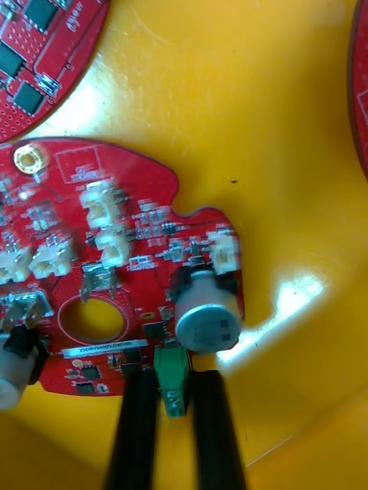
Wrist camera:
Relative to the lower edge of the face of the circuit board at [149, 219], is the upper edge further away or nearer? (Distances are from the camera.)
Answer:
nearer
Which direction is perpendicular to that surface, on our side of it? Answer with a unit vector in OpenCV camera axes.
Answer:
(0.08, 0.53, -0.84)
